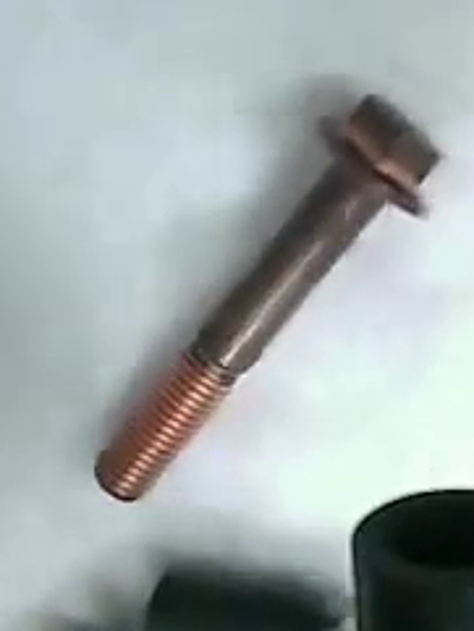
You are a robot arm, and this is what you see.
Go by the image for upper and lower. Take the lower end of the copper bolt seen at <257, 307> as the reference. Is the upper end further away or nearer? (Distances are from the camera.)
Nearer.
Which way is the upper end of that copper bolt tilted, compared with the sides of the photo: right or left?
Right.
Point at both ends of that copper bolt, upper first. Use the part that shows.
<406, 119> and <109, 493>
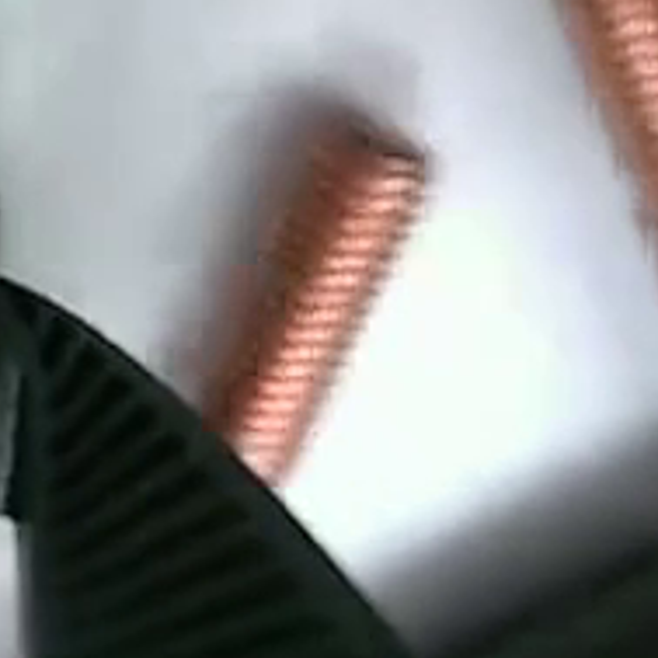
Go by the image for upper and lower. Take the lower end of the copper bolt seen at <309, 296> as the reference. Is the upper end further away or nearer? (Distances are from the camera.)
Nearer.
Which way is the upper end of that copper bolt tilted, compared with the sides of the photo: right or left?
Right.
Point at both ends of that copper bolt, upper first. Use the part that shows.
<383, 127> and <235, 465>
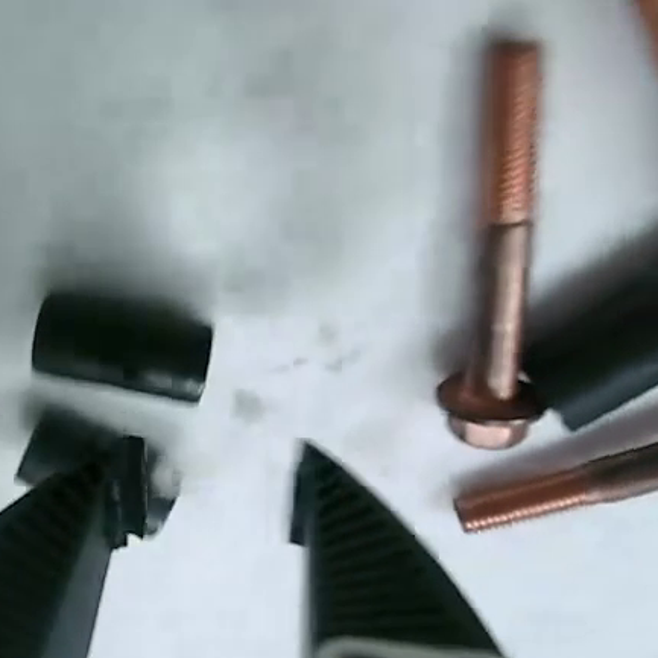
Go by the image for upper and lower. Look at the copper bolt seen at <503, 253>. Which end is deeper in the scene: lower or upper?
Lower.
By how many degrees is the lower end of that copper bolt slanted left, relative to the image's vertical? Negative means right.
4
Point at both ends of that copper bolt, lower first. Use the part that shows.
<488, 448> and <519, 39>
